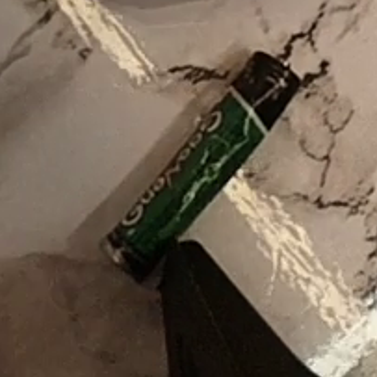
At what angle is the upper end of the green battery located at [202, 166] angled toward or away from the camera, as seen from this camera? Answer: 0°
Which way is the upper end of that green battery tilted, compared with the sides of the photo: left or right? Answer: right
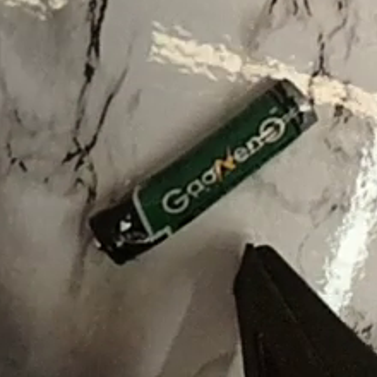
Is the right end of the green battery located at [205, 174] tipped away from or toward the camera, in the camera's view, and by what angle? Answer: 4° away
